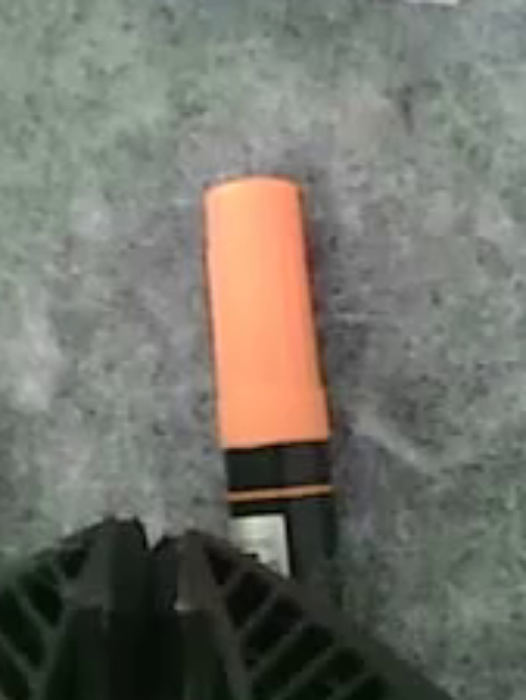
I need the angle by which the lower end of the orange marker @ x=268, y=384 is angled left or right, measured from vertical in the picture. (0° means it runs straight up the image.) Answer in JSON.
{"direction": "right", "degrees": 6}
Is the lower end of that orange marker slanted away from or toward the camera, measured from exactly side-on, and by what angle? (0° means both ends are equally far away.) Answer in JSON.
{"direction": "away", "degrees": 6}
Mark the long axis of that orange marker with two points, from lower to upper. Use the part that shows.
x=289, y=591 and x=248, y=179
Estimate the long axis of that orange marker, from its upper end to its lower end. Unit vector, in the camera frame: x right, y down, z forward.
[0.10, 0.99, 0.07]
